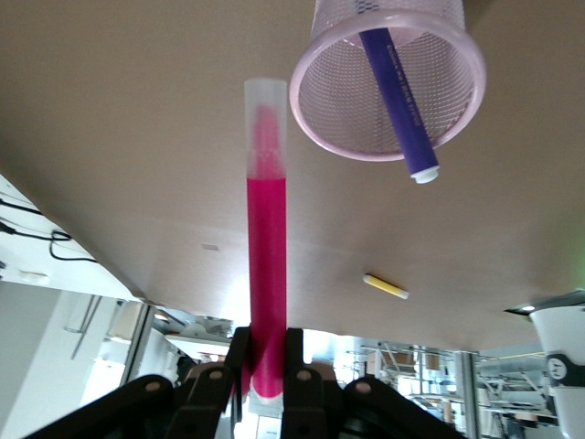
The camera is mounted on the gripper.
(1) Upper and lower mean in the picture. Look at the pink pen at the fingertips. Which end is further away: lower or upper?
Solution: Lower
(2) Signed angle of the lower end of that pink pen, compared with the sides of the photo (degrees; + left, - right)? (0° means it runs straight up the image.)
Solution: -1
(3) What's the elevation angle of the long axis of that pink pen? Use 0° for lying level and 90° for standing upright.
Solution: 52°
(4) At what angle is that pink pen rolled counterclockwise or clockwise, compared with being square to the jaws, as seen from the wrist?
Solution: 0°
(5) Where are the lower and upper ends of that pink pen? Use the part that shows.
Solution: <271, 399> and <263, 78>
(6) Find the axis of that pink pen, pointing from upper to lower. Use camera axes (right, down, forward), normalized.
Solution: (0.01, 0.98, 0.18)
